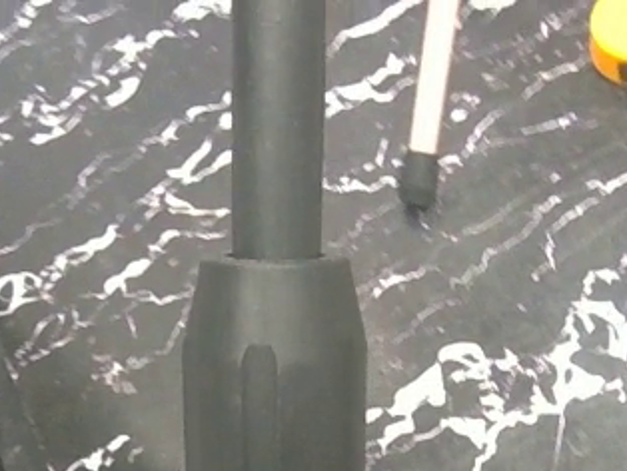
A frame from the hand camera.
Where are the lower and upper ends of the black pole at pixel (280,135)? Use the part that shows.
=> (279,258) and (280,0)
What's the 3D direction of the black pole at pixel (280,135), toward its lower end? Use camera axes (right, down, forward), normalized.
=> x=-0.01, y=1.00, z=-0.09
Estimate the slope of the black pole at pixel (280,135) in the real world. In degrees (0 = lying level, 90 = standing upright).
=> 32°
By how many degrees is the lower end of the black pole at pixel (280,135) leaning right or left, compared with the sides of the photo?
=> 0°
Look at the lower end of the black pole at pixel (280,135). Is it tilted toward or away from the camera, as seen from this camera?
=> toward the camera
